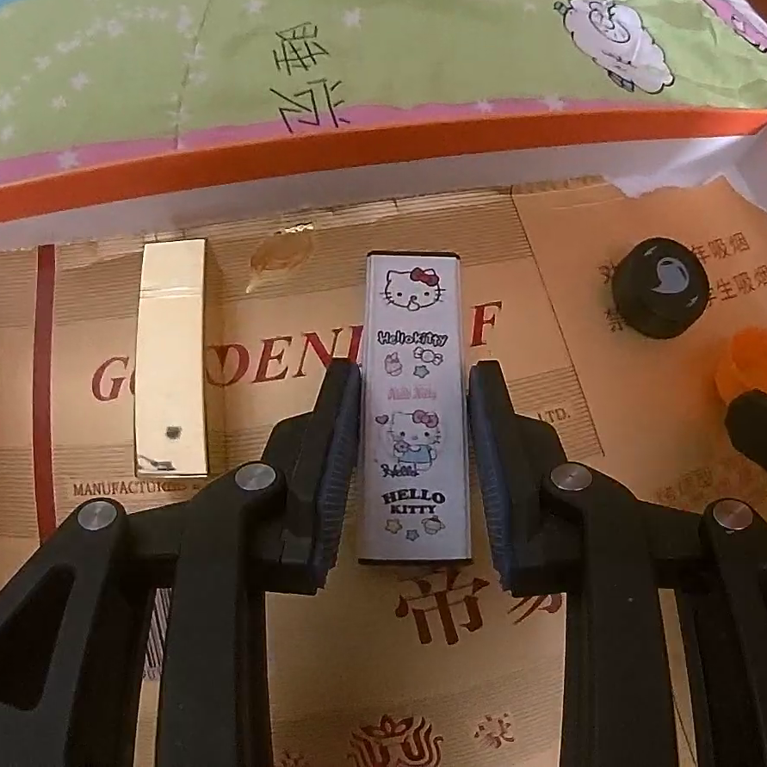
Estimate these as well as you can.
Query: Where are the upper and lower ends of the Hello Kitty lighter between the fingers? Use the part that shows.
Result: column 413, row 252 and column 416, row 562
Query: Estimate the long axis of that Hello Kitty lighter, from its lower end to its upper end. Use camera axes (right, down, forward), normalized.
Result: x=0.02, y=-0.95, z=0.31
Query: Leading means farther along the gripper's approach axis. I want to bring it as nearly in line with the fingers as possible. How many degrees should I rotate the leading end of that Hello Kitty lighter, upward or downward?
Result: turn it 41° down
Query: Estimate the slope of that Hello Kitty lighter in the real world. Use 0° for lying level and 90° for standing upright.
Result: 2°
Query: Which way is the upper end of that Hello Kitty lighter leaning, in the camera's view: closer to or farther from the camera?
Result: farther
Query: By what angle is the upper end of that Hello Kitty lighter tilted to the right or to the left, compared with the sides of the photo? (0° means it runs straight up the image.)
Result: 0°
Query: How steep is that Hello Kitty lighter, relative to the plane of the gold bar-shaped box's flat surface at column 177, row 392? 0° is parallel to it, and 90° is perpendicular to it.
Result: 3°
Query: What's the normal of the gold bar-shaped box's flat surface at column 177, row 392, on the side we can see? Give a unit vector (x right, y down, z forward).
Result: x=0.08, y=-0.25, z=-0.96
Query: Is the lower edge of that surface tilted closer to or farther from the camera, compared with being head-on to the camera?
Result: closer
